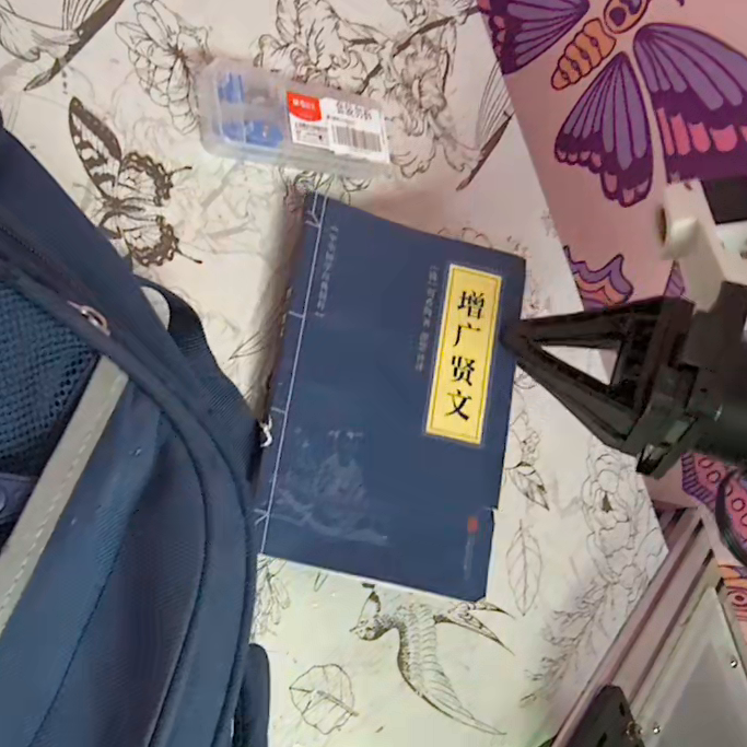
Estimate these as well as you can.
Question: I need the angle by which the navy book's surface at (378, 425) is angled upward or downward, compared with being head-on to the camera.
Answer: upward by 13 degrees

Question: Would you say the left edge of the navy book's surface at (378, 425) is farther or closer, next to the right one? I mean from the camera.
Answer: closer

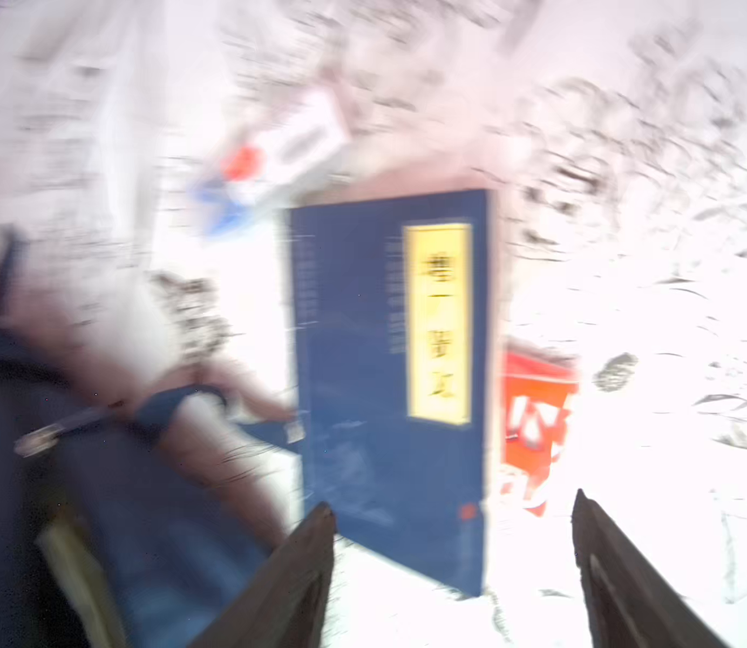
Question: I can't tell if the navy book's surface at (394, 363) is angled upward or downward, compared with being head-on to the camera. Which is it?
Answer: downward

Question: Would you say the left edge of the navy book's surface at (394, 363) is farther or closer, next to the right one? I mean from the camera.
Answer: farther

